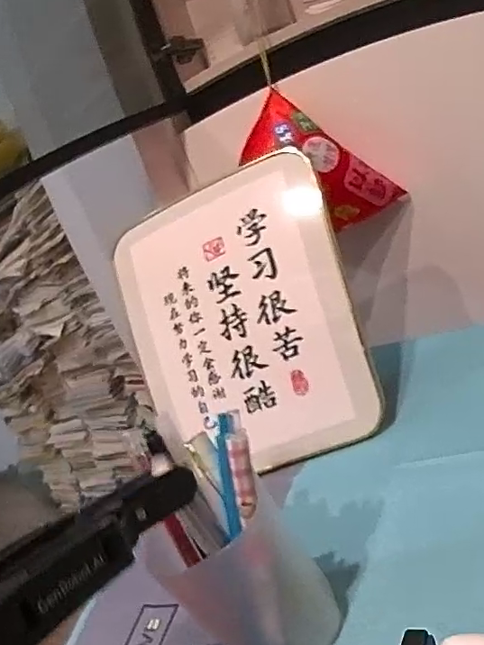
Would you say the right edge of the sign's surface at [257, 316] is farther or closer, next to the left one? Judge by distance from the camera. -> Closer
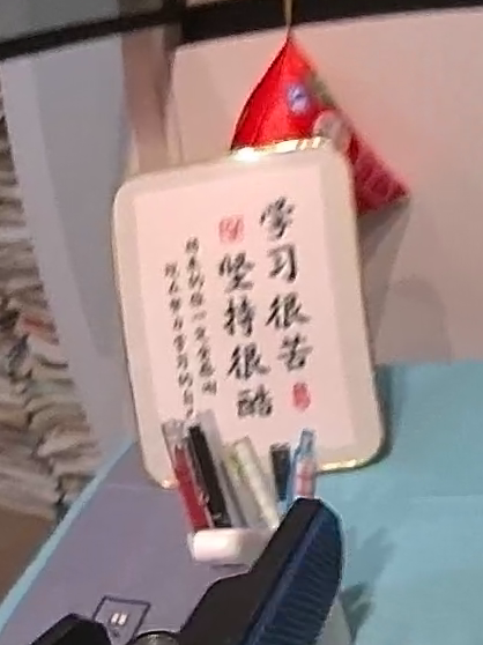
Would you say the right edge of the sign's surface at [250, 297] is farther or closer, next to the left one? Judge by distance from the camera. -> Closer
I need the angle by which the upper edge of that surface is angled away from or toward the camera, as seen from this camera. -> Away by 2 deg
